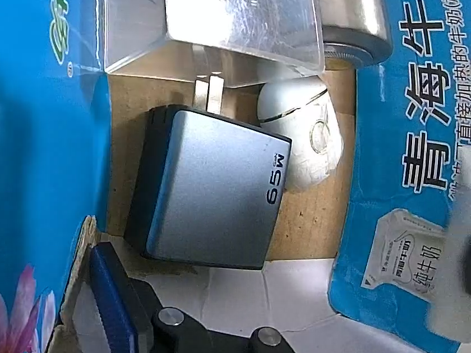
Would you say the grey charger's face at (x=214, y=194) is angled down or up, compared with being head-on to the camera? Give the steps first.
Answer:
Normal (right, down, forward): (0.55, 0.14, -0.83)
Result: down
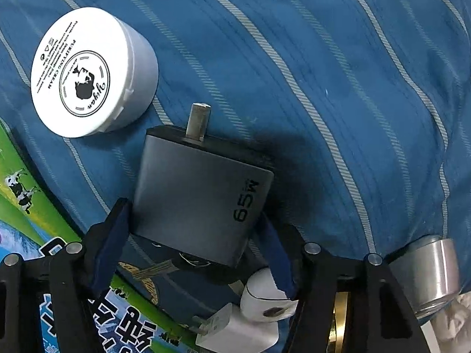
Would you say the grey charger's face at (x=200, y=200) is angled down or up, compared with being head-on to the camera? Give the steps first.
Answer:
Normal (right, down, forward): (0.01, 0.21, -0.98)
Result: down
